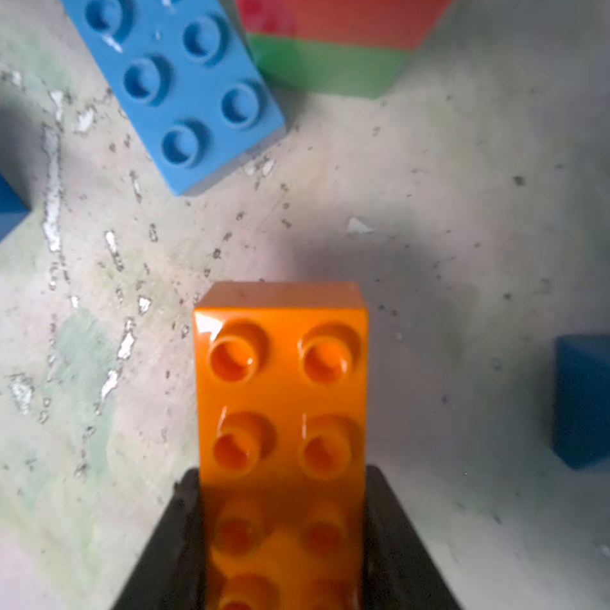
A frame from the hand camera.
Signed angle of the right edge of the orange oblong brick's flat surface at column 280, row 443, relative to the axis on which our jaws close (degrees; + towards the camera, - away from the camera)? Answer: 1
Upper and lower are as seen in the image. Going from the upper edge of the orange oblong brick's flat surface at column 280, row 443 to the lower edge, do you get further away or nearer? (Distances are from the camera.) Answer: Further away
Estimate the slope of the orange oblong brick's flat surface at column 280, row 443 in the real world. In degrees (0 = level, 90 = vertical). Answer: 2 deg
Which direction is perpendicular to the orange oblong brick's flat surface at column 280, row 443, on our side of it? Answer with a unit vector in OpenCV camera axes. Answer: [0.05, 0.20, -0.98]
